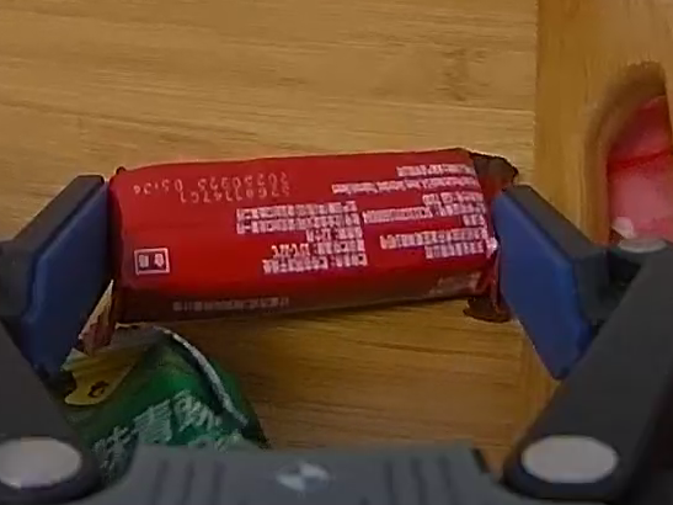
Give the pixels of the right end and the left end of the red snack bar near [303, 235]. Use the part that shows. [493, 221] and [112, 242]
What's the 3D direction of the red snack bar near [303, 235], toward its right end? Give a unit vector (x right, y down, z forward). x=0.98, y=-0.06, z=0.20
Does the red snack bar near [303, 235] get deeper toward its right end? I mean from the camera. yes
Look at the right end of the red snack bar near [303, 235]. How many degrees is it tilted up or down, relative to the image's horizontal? 3 degrees up
